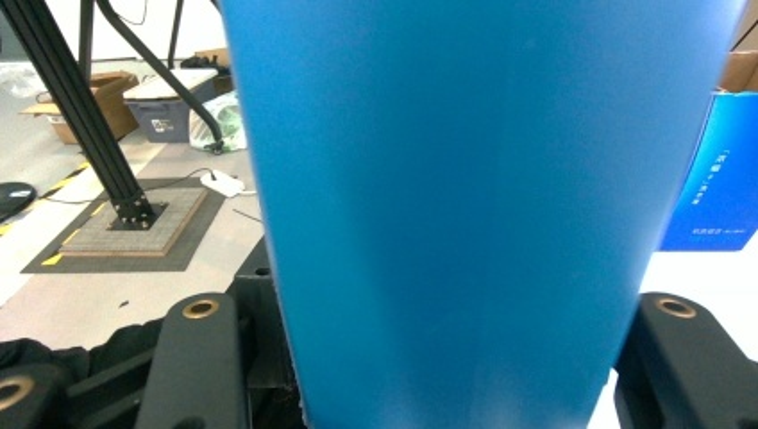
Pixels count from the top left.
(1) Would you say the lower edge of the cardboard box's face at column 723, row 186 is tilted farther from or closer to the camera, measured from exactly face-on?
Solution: Farther
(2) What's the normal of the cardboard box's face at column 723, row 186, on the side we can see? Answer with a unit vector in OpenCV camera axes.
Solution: [-0.05, 0.62, -0.78]
